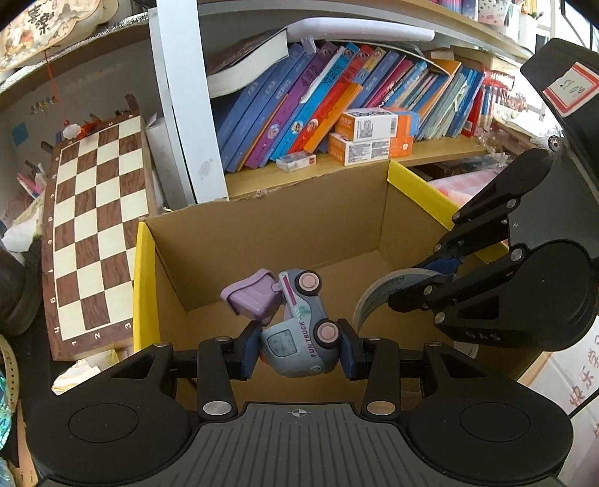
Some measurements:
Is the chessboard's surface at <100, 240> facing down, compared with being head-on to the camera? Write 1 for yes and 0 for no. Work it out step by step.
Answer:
Normal (right, down, forward): [0.16, -0.38, -0.91]
Result: 0
